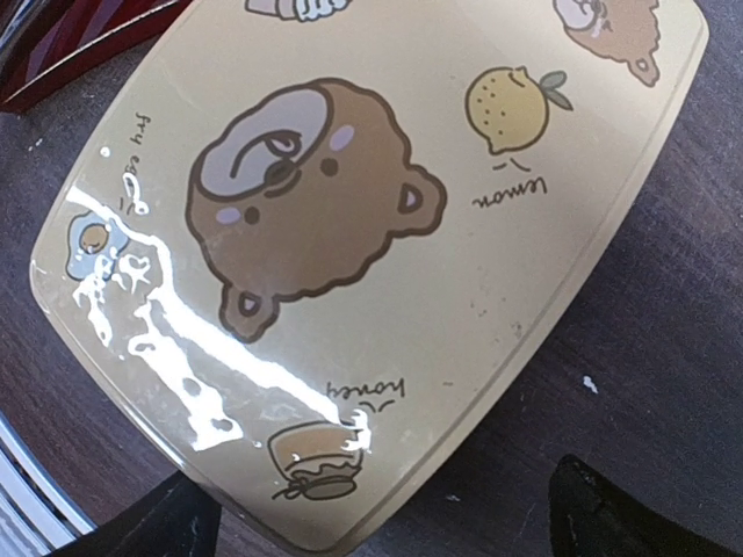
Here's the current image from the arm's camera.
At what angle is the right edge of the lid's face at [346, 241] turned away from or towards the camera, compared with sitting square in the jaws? 3 degrees towards the camera.
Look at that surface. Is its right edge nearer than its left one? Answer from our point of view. Yes.
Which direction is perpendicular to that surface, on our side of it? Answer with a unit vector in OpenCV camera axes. (-0.08, -0.03, -1.00)
